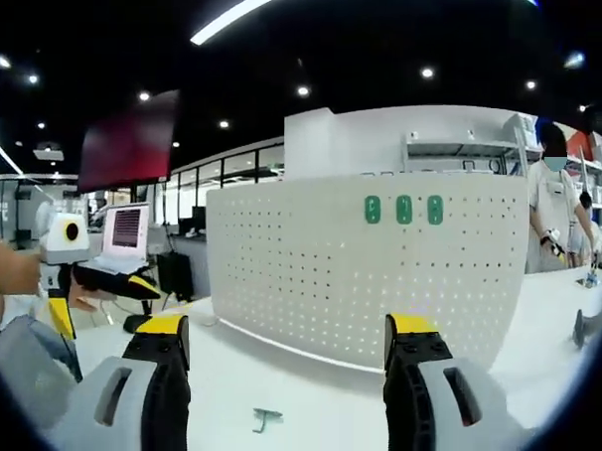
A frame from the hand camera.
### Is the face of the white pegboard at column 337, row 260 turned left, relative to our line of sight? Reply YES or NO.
YES

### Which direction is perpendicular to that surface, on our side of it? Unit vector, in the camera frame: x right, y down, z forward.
(-0.48, 0.05, -0.88)

